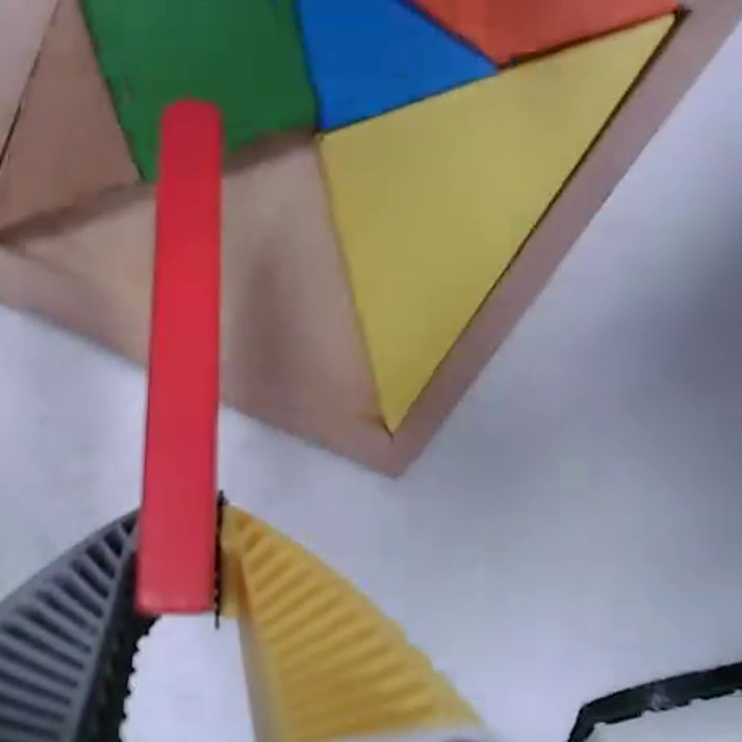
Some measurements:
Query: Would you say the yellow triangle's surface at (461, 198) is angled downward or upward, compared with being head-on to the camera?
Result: Downward.
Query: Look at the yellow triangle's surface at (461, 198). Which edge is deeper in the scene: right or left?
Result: The right edge.
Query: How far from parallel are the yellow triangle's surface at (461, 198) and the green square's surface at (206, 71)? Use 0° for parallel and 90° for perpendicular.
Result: 3°.
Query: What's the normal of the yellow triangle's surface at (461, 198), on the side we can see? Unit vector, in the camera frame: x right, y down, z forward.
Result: x=0.21, y=0.48, z=-0.85
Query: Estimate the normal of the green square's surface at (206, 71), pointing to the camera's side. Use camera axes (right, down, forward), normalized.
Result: x=0.24, y=0.52, z=-0.82
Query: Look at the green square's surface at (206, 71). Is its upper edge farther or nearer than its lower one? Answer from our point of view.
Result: Nearer.
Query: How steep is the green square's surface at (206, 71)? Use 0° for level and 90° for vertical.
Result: 5°.
